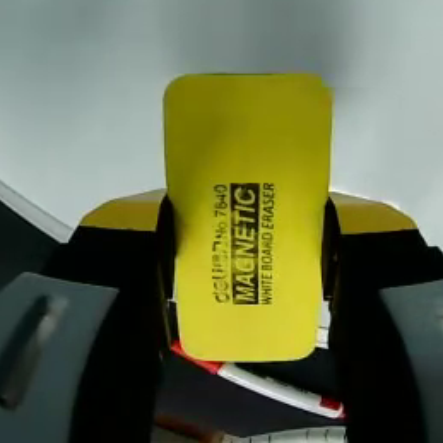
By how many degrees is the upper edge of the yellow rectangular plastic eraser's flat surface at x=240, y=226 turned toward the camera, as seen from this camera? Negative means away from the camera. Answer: 22
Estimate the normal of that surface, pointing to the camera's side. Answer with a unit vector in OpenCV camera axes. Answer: x=-0.08, y=0.36, z=-0.93
